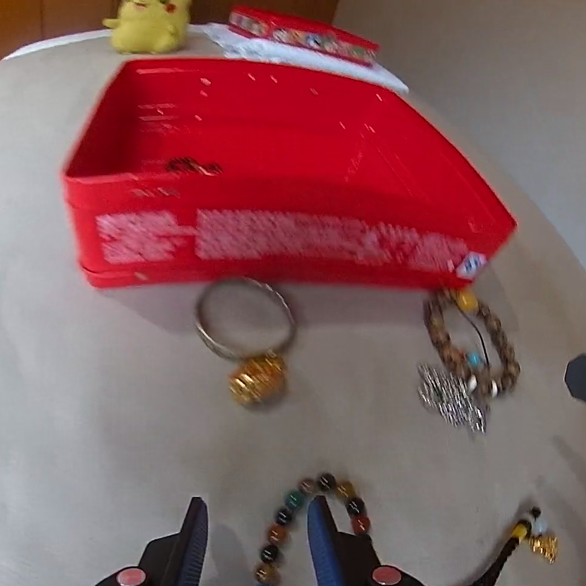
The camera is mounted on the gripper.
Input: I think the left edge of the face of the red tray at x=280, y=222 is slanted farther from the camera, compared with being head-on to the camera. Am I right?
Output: no
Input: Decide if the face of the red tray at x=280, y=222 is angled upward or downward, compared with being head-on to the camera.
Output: down
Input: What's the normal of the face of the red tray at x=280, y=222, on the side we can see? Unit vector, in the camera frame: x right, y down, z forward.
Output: [0.20, 0.75, -0.63]
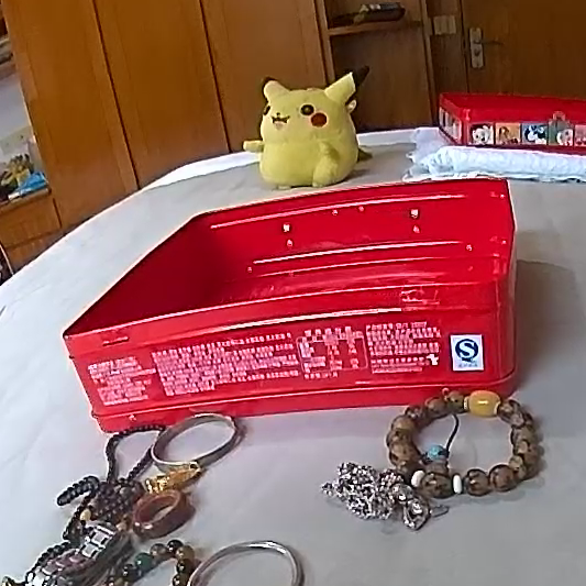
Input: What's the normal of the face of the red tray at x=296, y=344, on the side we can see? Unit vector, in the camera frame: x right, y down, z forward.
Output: [-0.25, 0.36, -0.90]
